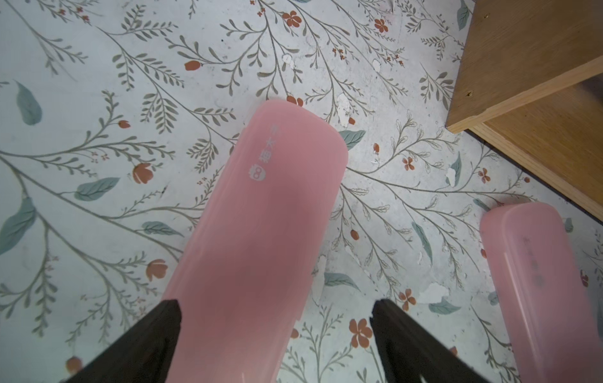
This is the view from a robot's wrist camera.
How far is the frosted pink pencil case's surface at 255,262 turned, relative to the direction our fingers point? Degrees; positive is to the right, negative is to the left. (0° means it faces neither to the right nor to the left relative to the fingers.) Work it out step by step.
Normal (right, down, forward): x=0.36, y=-0.15, z=-0.92
Fingers: x=-0.08, y=-0.46, z=0.89
Result: 20

